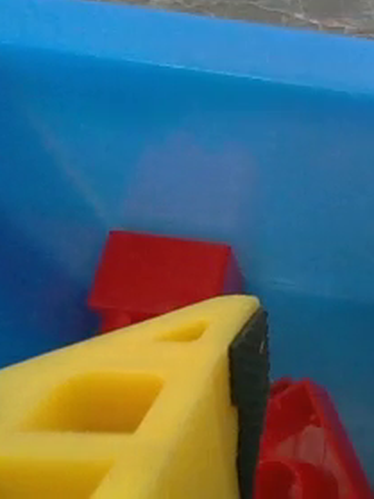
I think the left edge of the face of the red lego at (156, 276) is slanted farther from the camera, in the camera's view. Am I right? Yes.
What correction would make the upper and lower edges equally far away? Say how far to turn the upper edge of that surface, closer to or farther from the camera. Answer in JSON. {"turn": "closer", "degrees": 14}
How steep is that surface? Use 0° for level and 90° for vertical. 6 deg.
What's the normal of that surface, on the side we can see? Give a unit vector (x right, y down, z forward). x=-0.16, y=-0.26, z=-0.95
